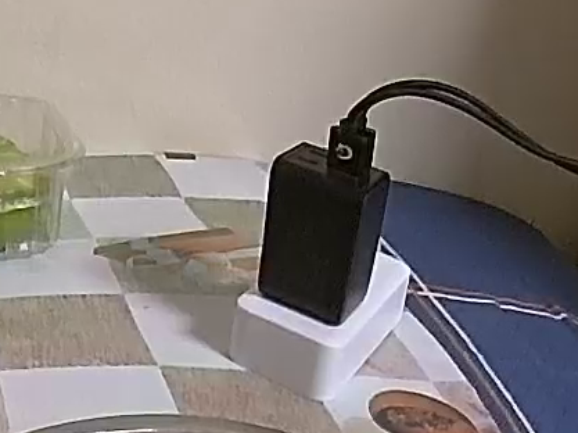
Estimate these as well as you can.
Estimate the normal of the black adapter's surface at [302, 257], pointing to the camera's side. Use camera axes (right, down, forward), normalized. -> [-0.33, 0.32, -0.89]
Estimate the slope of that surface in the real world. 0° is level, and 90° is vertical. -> 89°
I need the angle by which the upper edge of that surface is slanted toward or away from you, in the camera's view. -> 22° toward me
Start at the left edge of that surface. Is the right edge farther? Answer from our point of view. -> No
